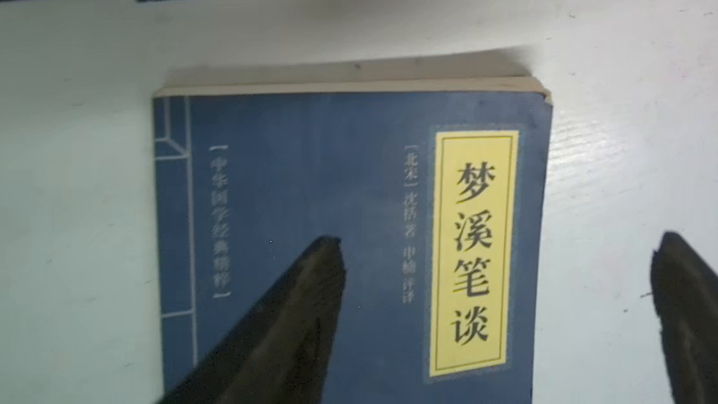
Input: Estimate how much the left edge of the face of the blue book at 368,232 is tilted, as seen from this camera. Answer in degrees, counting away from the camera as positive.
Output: 2
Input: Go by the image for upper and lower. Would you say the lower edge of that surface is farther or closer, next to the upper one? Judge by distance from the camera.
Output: Farther
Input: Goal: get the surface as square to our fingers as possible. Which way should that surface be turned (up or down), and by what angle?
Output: Turn it down by 17°
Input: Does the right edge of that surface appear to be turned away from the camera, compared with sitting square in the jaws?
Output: Yep
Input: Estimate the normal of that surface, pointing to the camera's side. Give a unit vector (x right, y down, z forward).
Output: (-0.05, 0.52, -0.85)
